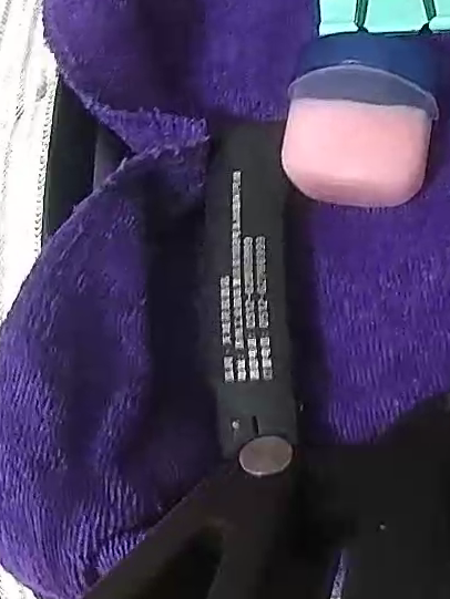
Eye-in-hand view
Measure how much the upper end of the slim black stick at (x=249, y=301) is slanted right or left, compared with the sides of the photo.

2 degrees left

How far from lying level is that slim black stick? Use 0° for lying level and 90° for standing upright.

2 degrees

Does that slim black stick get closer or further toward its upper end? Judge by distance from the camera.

Further

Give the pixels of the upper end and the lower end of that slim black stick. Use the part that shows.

(x=250, y=123) and (x=265, y=477)

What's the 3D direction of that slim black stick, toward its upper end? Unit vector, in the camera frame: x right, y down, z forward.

(0.01, -0.97, 0.26)

